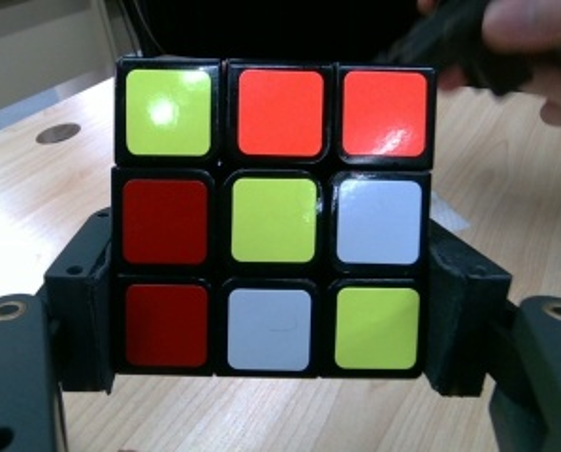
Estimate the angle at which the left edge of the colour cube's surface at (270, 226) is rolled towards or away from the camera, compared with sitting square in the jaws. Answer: away by 2°
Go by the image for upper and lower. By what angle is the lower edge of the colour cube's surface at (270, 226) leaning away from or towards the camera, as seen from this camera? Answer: away by 3°
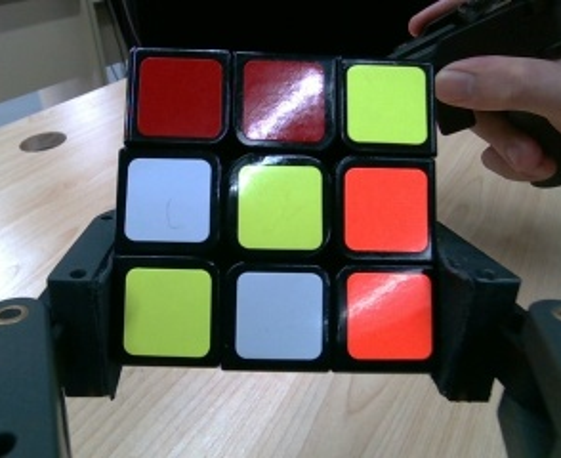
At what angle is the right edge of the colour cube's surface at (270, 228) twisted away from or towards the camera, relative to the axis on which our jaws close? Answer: away by 1°
